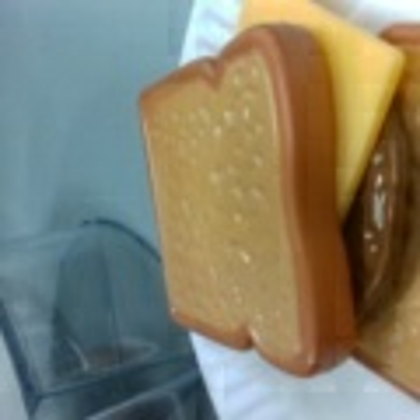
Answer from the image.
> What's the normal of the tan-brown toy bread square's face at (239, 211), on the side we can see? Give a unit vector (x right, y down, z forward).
x=-0.86, y=0.13, z=-0.50
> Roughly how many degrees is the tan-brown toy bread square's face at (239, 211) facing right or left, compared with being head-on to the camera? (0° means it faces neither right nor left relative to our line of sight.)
56° left.
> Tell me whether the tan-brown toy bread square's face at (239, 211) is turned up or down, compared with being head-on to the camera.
Down.
